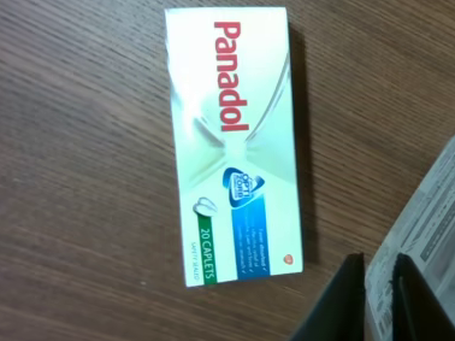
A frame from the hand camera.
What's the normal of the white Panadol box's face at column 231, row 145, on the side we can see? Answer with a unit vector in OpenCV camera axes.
x=-0.15, y=0.13, z=-0.98
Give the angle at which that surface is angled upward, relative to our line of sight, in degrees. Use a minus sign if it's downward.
-4
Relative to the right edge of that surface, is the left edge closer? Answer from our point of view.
no
